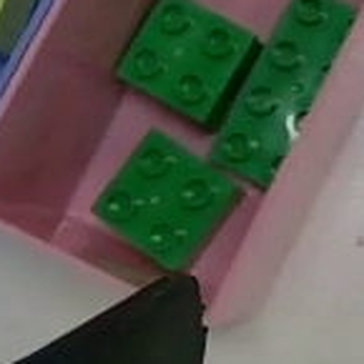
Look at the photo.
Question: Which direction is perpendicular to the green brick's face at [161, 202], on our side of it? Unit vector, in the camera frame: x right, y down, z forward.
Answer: (-0.23, -0.13, -0.96)

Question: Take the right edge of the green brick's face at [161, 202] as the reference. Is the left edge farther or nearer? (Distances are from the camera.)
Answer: Farther.

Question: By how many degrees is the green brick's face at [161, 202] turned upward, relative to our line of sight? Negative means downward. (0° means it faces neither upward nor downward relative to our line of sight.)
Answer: 7

